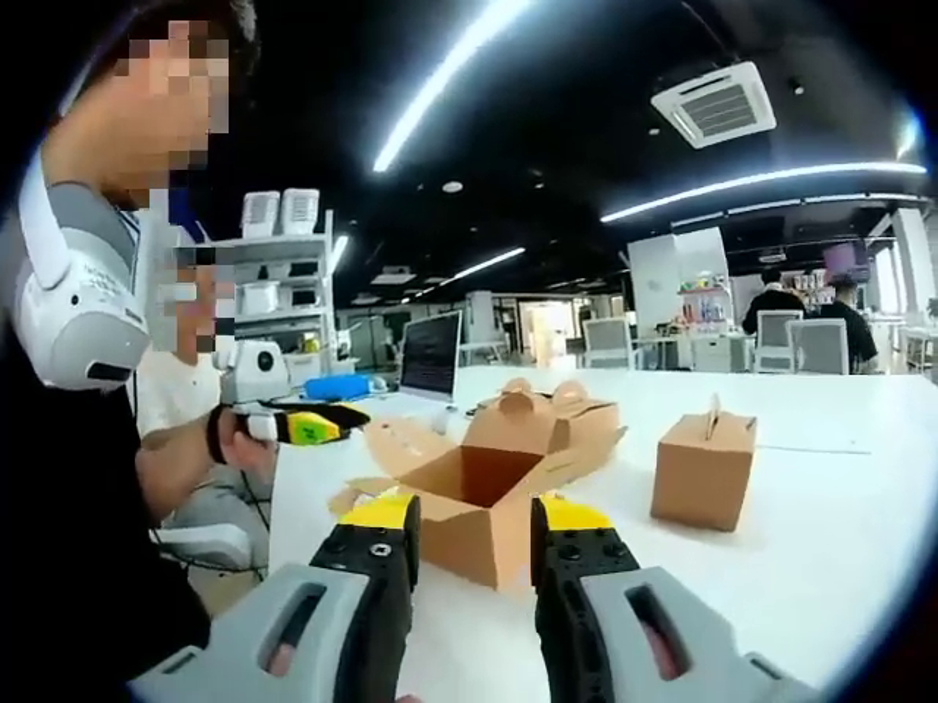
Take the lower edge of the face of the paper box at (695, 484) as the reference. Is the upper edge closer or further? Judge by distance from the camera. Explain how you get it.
Normal (right, down, forward): x=-0.80, y=0.10, z=-0.59
Result: Closer
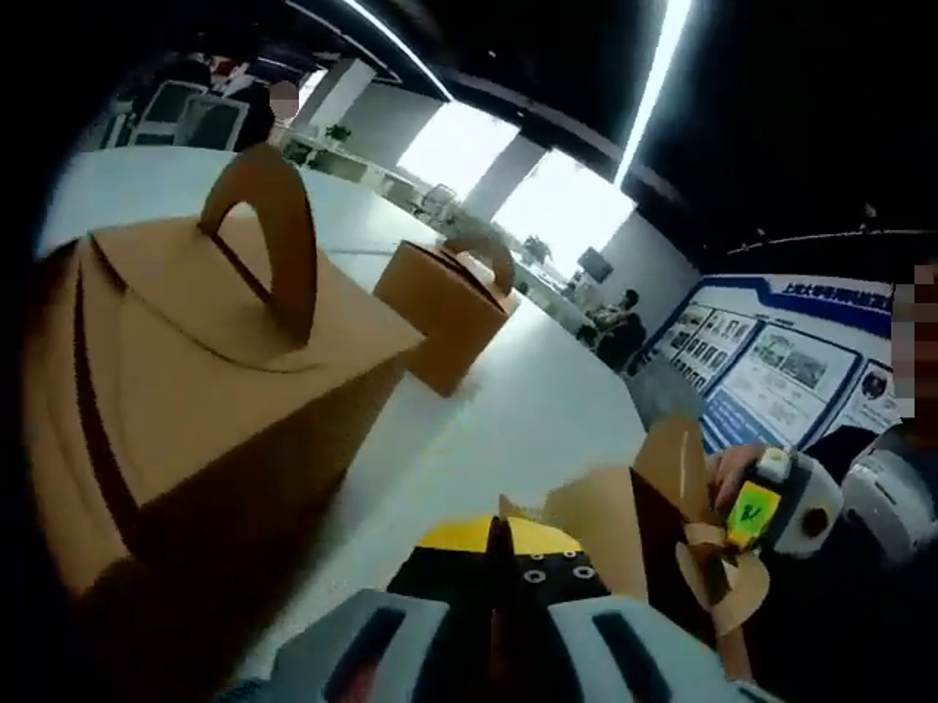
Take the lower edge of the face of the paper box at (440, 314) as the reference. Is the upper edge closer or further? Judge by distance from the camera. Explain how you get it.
Normal (right, down, forward): x=-0.25, y=0.28, z=-0.93
Result: Closer
